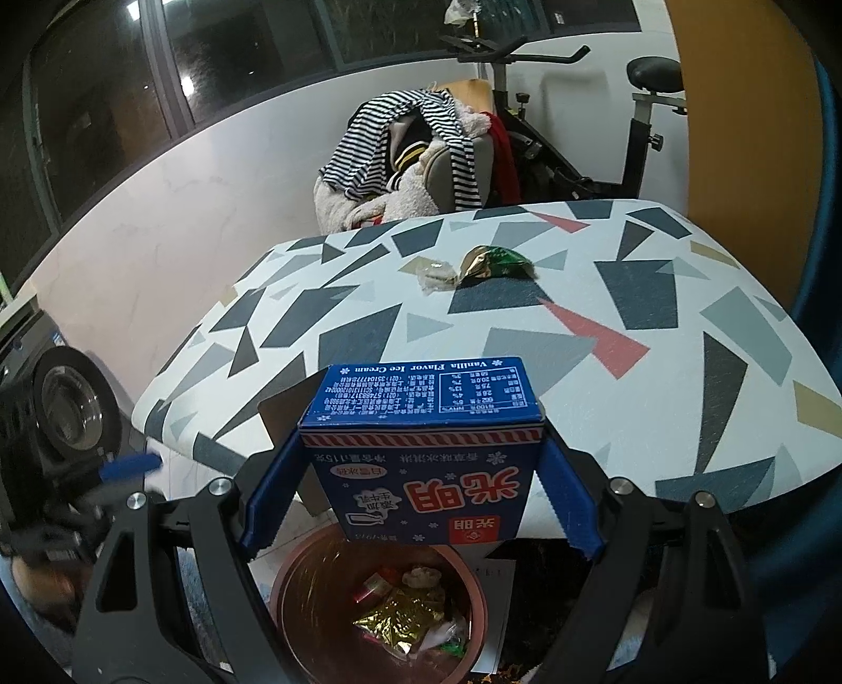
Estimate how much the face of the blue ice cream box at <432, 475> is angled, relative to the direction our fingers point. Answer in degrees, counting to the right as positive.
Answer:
-2
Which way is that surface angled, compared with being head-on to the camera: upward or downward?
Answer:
Down
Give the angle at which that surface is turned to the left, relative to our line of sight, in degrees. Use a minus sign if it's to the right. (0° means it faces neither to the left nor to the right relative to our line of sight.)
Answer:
1
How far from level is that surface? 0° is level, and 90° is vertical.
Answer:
73 degrees
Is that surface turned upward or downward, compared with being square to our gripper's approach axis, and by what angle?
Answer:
7 degrees down
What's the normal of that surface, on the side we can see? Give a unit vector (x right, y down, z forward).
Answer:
x=-0.04, y=0.39, z=-0.92
